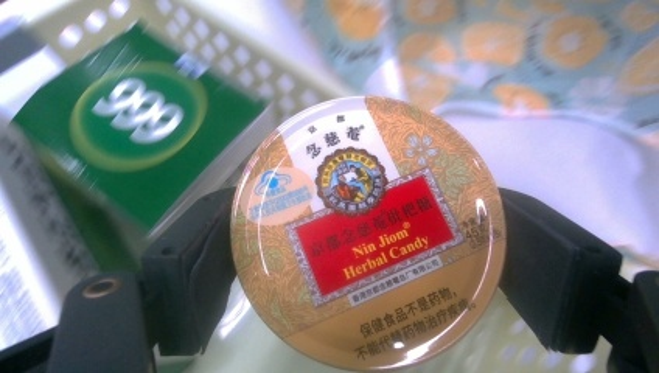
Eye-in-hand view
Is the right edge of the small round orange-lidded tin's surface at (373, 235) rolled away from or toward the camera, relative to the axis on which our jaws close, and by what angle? 0 deg
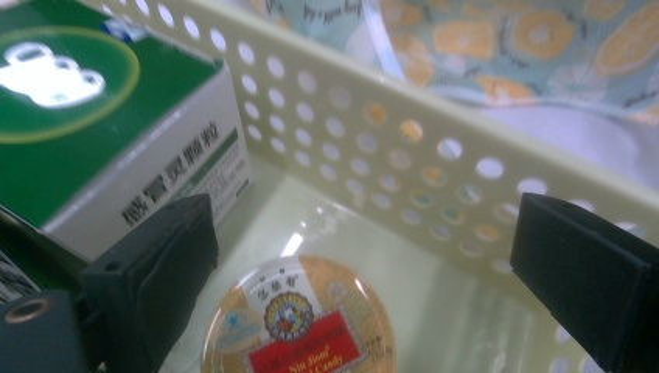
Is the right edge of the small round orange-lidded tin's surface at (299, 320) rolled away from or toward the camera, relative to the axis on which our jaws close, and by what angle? 5 deg away from the camera
